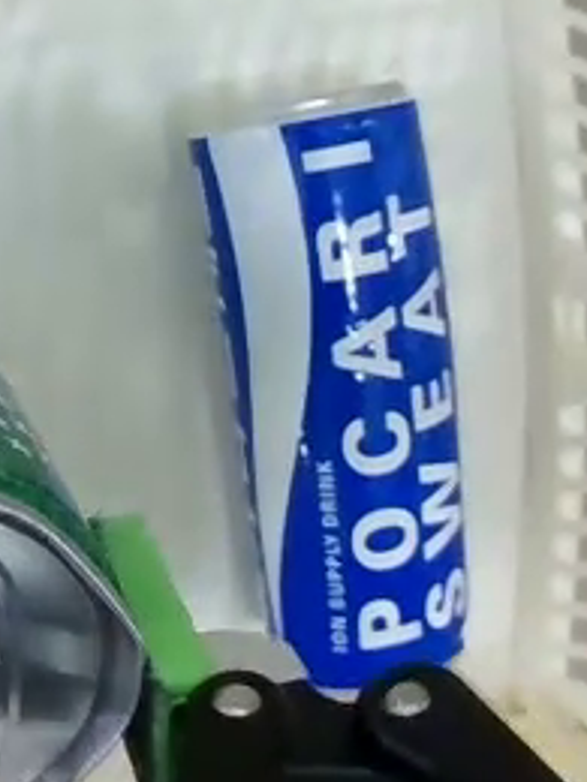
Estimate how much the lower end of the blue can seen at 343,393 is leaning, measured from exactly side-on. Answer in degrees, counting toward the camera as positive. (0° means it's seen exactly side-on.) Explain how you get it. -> Ends: lower 365,686; upper 299,102
Axis, upper to lower (right, down, forward): (0.13, 0.97, 0.23)
Result: -15
